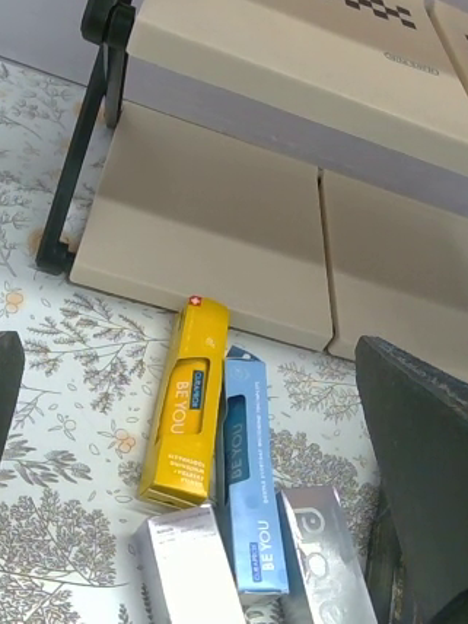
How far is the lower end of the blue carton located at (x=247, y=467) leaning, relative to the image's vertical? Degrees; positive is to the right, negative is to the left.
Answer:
4
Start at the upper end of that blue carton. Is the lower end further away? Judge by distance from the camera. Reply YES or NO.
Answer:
NO
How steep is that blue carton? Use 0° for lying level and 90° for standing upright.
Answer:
1°
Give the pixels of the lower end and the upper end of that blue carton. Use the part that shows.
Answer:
(x=257, y=603) and (x=238, y=347)
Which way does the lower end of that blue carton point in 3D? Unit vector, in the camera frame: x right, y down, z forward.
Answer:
[0.06, 0.79, -0.61]
